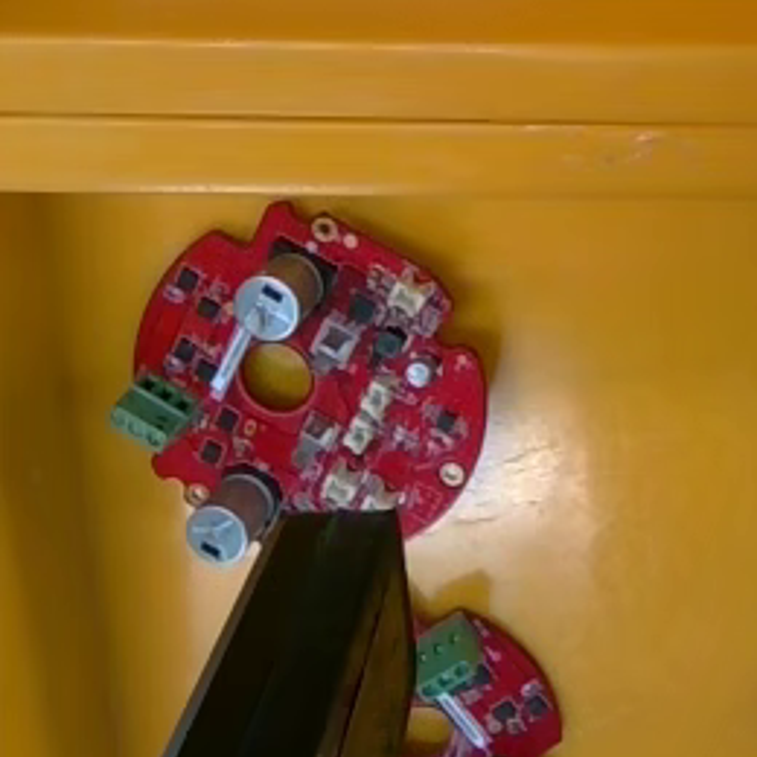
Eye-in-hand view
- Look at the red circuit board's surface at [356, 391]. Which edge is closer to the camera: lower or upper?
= Upper.
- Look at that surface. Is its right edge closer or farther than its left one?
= Closer.
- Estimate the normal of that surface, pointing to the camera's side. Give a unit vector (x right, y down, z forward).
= [-0.33, 0.49, -0.81]
